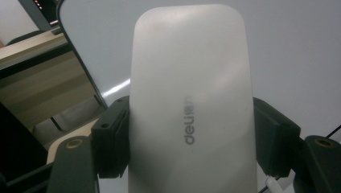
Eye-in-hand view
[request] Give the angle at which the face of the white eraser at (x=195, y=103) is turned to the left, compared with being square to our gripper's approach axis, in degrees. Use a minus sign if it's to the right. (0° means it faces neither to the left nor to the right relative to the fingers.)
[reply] 2
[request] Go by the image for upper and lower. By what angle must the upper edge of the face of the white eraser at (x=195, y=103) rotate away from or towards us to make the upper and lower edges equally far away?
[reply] turn it 7 degrees towards us
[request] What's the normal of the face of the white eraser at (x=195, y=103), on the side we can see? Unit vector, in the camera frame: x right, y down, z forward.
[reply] [-0.03, -0.16, -0.99]
